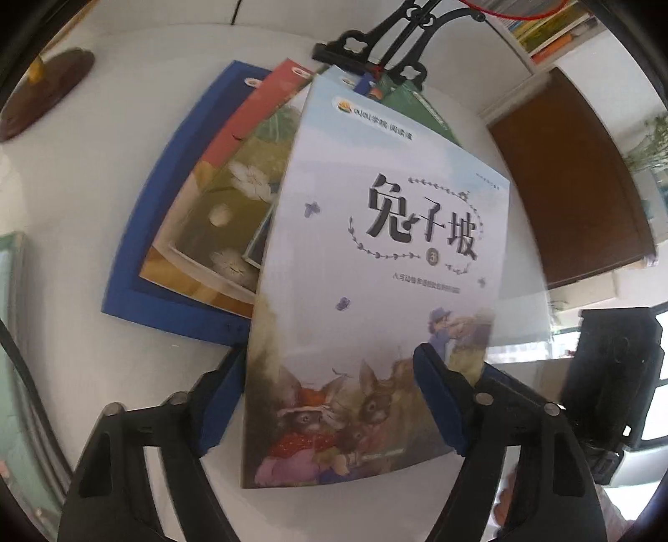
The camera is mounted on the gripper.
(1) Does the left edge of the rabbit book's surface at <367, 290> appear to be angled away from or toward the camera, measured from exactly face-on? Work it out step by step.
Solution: Normal (right, down, forward): (0.37, -0.03, -0.93)
Result: toward the camera
